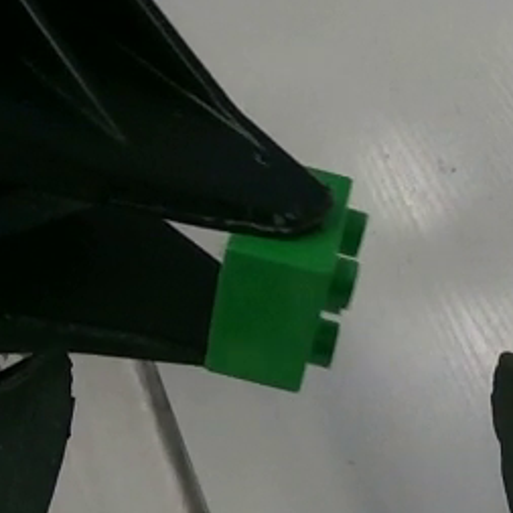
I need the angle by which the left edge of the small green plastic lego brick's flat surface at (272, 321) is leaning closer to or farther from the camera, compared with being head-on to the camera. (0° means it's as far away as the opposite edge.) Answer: 15° farther.
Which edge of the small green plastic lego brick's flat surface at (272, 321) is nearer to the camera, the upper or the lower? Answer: Upper.
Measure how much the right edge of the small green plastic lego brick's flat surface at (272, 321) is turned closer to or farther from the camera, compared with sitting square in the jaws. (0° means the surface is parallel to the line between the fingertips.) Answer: 9° closer.
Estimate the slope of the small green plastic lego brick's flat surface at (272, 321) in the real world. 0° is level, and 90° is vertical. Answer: 47°.
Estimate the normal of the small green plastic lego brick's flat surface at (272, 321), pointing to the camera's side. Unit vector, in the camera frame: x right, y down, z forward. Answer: x=-0.21, y=0.57, z=-0.79
